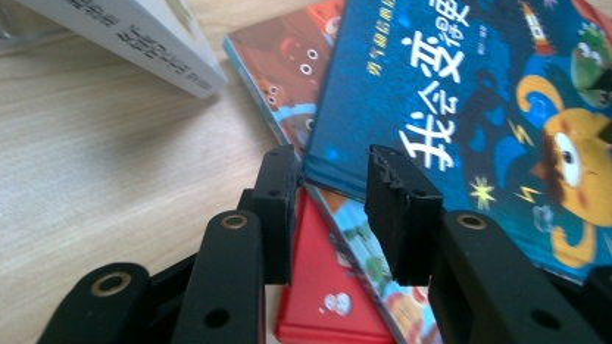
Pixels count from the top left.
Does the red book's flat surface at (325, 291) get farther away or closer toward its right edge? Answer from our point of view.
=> Farther away.
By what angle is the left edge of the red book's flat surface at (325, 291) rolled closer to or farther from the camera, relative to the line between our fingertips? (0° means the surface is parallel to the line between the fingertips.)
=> Closer to the camera by 19 deg.
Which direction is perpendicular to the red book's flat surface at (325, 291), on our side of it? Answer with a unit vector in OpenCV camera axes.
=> (0.35, -0.19, -0.92)
